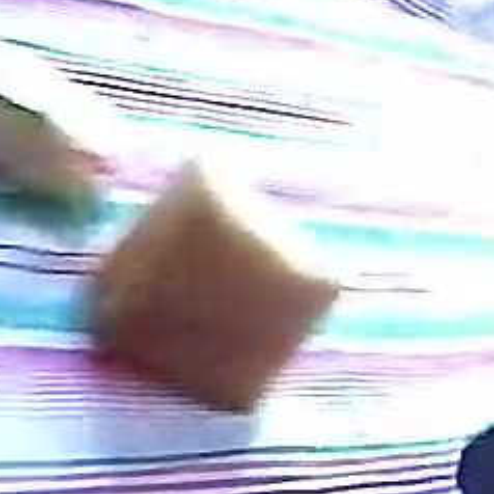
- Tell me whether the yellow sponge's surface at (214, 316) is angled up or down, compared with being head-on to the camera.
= Down.
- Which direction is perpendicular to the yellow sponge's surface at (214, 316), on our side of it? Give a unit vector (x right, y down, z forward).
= [0.07, 0.55, -0.83]
